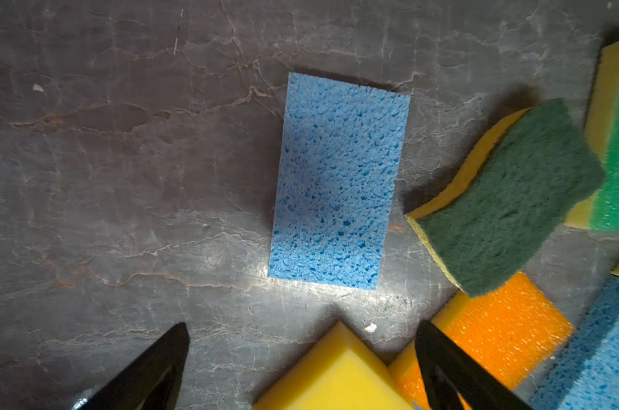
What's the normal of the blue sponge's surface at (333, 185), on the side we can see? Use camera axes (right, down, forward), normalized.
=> (0.08, 0.17, -0.98)
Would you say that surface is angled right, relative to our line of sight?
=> yes
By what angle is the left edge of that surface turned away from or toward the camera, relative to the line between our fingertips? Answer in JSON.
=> {"direction": "toward", "degrees": 2}
